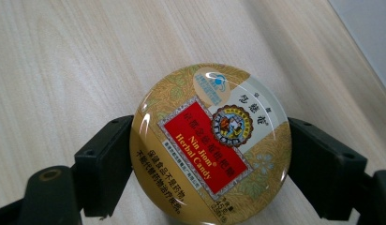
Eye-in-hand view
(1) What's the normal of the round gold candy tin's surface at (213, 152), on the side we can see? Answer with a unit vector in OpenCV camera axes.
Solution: (0.02, -0.12, -0.99)
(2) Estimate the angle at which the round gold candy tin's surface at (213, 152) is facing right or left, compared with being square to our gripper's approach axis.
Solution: 1° left
